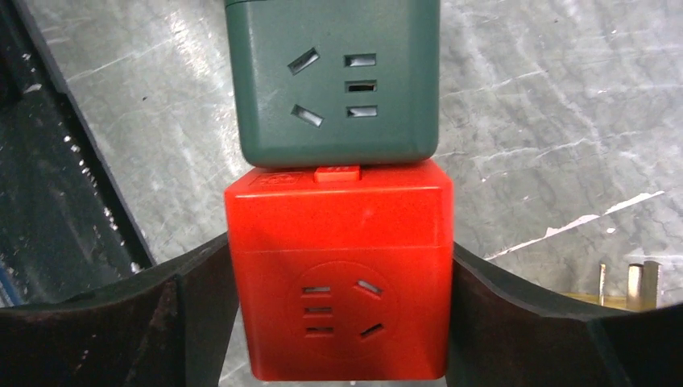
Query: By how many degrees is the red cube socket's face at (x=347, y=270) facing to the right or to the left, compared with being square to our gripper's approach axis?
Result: To the left by 2 degrees.
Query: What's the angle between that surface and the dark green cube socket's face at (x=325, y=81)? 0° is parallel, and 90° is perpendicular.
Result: 6 degrees.
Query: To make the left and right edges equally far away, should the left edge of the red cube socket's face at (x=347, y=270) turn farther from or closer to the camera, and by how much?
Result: Turn it closer to the camera by 3 degrees.
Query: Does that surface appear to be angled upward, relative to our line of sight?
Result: No.
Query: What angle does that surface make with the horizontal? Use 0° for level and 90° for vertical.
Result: 8 degrees.
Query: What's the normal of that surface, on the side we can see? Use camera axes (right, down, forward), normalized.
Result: (-0.06, 0.27, -0.96)
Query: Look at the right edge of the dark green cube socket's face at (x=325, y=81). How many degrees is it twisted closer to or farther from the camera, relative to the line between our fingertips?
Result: Closer to the camera by 2 degrees.
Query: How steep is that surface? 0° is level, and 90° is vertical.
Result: 3 degrees.
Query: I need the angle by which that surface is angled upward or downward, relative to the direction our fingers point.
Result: Upward by 40 degrees.
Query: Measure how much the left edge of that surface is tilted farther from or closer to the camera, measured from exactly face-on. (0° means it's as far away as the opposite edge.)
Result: Farther from the camera by 6 degrees.
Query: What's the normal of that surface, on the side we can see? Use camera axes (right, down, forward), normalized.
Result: (-0.06, 0.17, -0.98)
